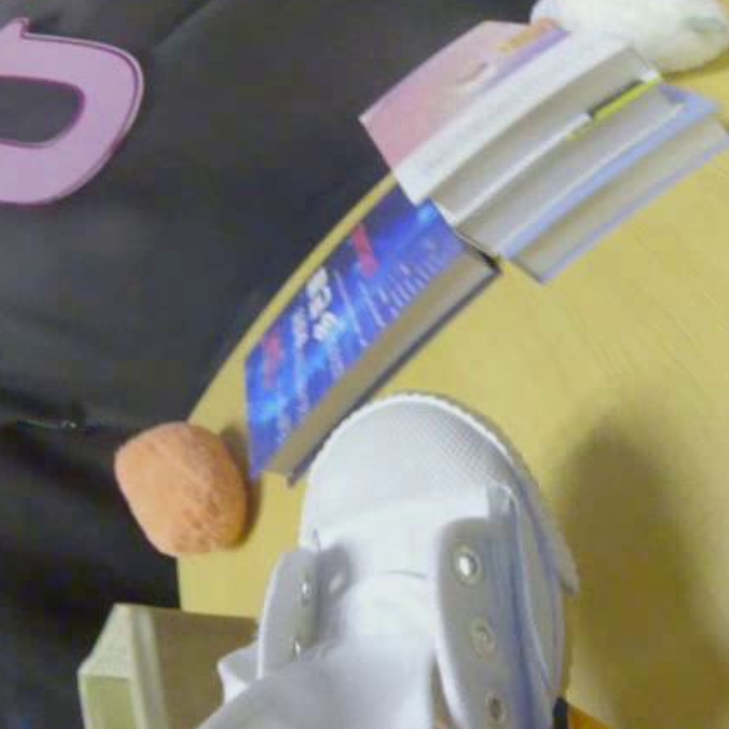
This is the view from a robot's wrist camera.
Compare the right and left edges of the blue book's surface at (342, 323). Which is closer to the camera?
The right edge.
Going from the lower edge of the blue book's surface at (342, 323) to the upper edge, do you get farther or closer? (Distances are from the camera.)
Farther.
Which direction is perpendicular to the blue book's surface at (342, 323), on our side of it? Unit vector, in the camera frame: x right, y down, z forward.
x=-0.78, y=-0.35, z=-0.51
